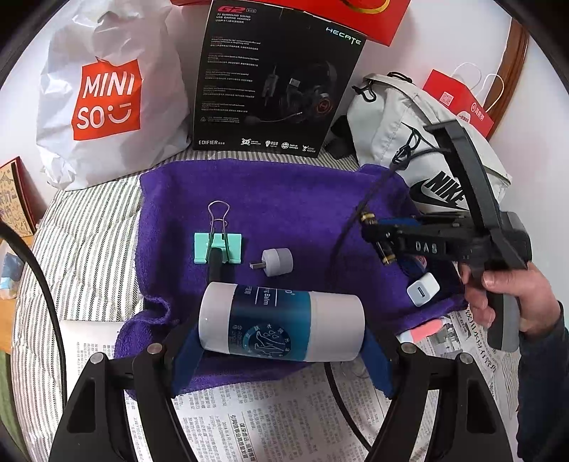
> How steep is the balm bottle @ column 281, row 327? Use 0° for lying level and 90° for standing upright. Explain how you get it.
Ends: right column 365, row 331; left column 198, row 314
Axis, left to right (right, down, forward): (0.99, 0.13, 0.04)
Up: (0.24, -0.64, -0.73)
Result: 7°
